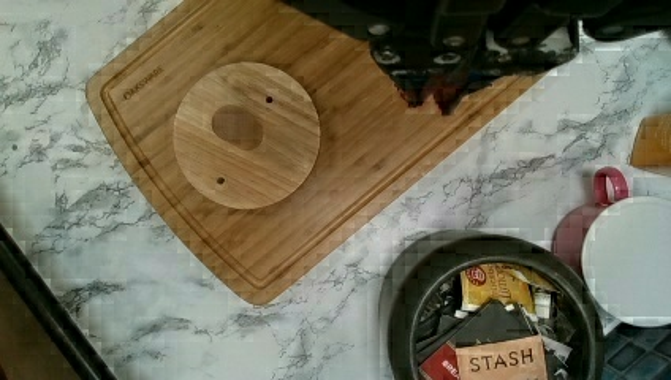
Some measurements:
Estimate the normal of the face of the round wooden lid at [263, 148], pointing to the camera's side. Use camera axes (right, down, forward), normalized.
(-0.05, -0.03, -1.00)
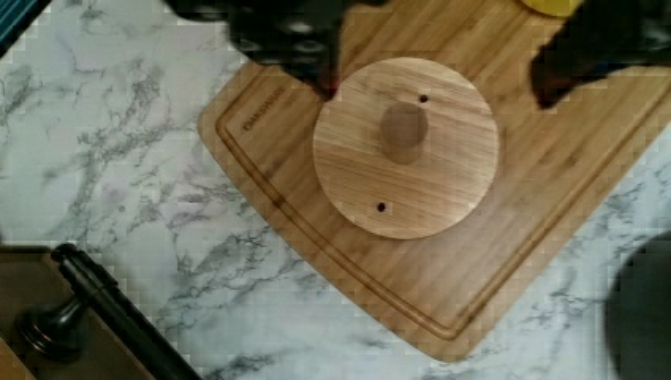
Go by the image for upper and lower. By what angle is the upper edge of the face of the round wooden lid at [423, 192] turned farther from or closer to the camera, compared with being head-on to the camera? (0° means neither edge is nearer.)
farther from the camera by 5 degrees
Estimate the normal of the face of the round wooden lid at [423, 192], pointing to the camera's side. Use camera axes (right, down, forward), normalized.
(-0.14, -0.10, -0.98)
